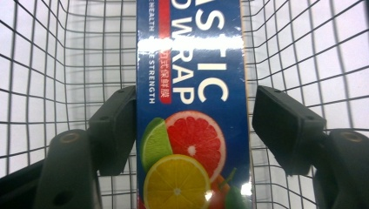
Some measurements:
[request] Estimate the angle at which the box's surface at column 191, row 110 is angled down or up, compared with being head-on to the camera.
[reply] 5° up
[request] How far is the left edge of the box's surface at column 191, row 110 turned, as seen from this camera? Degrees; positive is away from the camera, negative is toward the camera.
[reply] -5
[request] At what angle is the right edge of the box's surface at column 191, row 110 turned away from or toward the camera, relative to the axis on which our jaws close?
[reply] 3° away
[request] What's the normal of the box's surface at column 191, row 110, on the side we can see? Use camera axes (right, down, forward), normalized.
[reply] [0.04, -0.12, -0.99]
